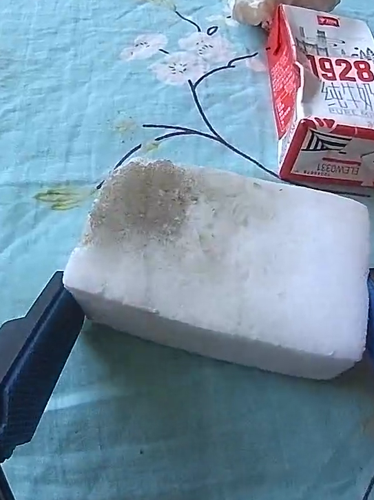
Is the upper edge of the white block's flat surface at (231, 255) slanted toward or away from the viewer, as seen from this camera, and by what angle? away from the viewer by 25°
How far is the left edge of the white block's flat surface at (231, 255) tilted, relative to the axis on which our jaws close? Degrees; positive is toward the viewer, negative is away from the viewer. 3
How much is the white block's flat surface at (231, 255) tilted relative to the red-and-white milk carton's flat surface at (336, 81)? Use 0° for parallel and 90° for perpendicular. 3°
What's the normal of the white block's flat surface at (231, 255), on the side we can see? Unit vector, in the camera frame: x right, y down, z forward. [0.02, -0.43, -0.90]
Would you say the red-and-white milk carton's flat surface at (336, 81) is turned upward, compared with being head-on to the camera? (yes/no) yes
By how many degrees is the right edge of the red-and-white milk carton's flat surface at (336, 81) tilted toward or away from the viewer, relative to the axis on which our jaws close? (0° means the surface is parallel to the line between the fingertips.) away from the viewer by 5°
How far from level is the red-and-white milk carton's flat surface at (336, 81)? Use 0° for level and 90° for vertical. 3°
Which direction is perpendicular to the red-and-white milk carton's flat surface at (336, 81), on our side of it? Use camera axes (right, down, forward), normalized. [0.06, -0.46, -0.89]
